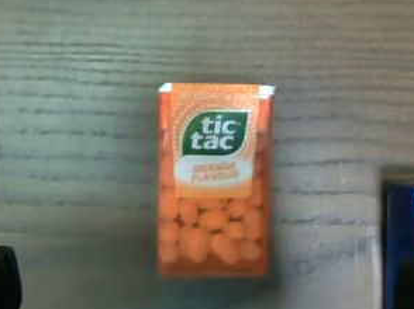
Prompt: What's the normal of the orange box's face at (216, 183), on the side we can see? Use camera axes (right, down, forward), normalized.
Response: [0.13, 0.15, -0.98]

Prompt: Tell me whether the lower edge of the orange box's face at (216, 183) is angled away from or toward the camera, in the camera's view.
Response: away

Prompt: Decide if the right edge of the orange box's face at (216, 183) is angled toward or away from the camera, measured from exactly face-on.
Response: away

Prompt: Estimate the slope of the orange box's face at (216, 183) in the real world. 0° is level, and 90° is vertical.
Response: 4 degrees

